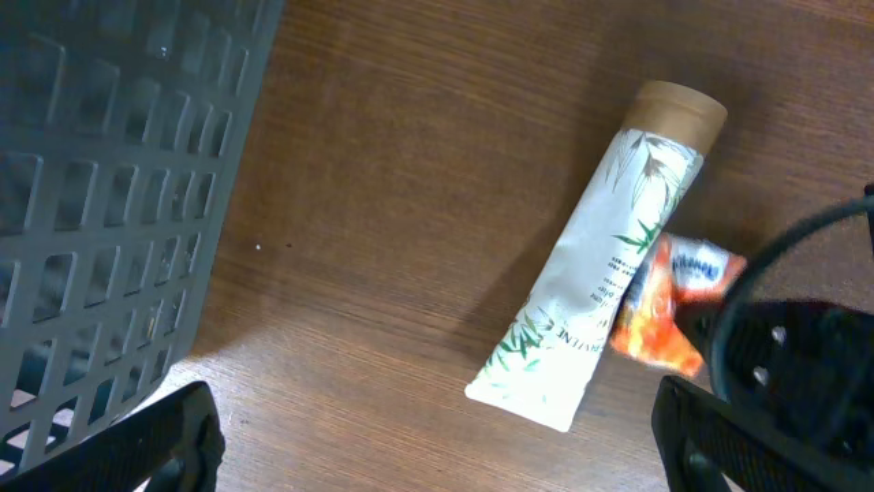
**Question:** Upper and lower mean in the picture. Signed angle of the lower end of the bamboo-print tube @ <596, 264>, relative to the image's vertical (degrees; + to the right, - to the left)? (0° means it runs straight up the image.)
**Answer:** -27

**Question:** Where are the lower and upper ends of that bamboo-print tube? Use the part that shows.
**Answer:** <512, 425> and <686, 87>

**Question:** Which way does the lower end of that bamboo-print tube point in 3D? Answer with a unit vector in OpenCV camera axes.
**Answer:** x=-0.39, y=0.90, z=0.19

